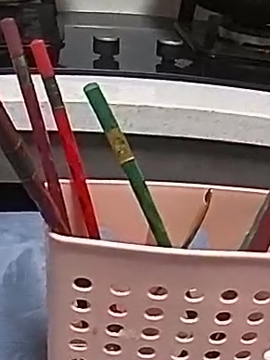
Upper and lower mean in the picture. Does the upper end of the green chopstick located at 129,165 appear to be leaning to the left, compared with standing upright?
Yes.
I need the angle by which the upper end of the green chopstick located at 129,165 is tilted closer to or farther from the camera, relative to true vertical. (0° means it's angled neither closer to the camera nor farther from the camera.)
2° closer to the camera.
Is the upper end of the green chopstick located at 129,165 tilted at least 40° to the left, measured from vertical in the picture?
No.
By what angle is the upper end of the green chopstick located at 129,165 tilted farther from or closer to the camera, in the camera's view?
26° closer to the camera.
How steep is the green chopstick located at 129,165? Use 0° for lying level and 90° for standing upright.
63°.
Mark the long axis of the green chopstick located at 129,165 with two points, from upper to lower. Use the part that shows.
88,83 and 166,248
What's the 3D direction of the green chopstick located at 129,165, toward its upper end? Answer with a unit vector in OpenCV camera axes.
x=-0.37, y=-0.81, z=-0.46
